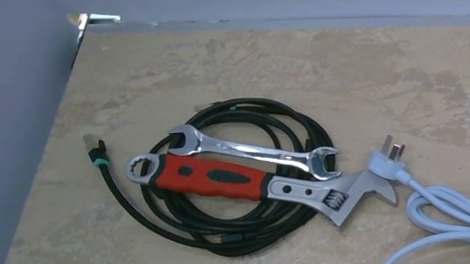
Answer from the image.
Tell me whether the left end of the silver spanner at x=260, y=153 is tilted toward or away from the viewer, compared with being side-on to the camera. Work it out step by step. Ends: left x=168, y=137; right x=341, y=168
Axis, right to left (right, down, forward): (-0.92, -0.15, 0.37)
Result: Away
